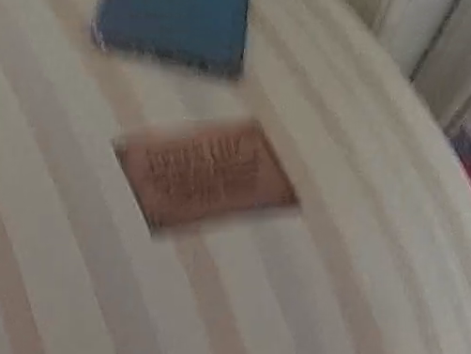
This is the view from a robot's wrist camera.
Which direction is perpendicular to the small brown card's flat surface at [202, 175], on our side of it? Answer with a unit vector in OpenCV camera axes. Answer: [0.24, -0.52, -0.82]
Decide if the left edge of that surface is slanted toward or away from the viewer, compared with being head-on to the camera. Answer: toward the viewer
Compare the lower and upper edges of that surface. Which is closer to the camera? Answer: the lower edge
